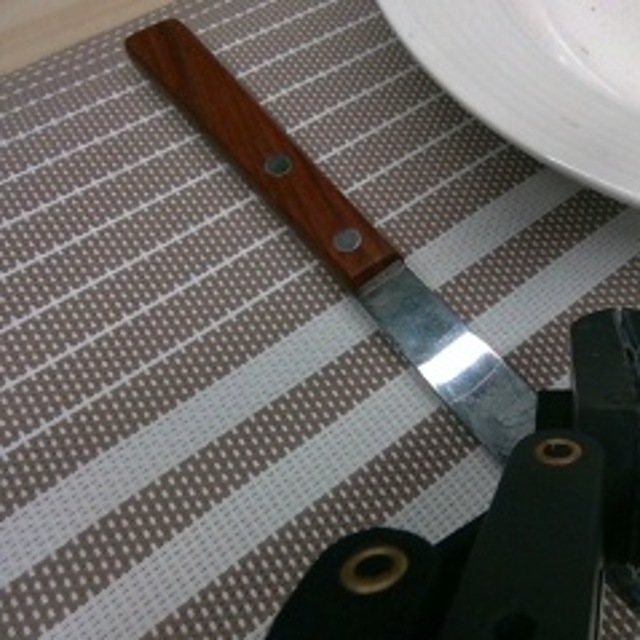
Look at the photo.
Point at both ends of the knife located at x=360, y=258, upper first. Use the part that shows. x=146, y=25 and x=524, y=437
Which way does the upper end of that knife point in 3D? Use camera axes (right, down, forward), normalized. [-0.56, -0.70, 0.45]
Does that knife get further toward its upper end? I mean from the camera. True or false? true
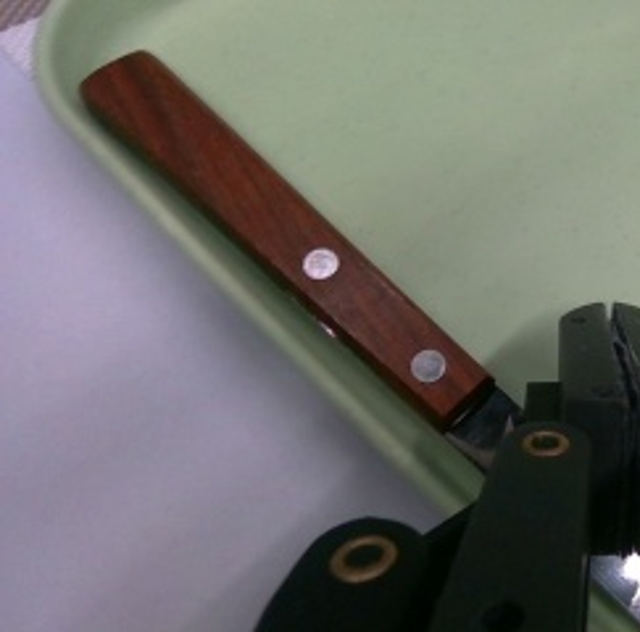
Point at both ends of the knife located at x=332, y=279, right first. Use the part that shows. x=508, y=442 and x=103, y=65
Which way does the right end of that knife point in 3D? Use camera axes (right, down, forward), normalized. [0.65, 0.66, -0.38]
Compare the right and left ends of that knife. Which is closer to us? right
